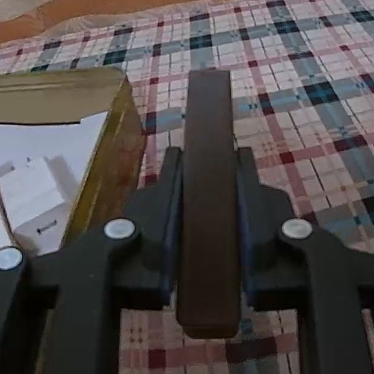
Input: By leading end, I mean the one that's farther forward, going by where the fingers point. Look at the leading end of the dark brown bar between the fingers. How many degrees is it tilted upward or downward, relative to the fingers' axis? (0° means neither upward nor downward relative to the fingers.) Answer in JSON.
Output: {"direction": "up", "degrees": 23}
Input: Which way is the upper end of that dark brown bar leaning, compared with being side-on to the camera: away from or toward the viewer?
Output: away
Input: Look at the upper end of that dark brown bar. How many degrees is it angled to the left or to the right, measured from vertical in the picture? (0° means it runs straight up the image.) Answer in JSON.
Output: {"direction": "right", "degrees": 1}
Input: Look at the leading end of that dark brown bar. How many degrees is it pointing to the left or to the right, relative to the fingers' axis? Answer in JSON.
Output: {"direction": "right", "degrees": 2}
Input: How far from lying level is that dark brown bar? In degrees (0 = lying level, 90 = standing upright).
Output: 6 degrees
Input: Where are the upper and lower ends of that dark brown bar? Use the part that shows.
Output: (211,70) and (206,338)
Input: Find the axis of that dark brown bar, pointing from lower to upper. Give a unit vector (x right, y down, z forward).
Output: (0.06, -0.84, 0.53)
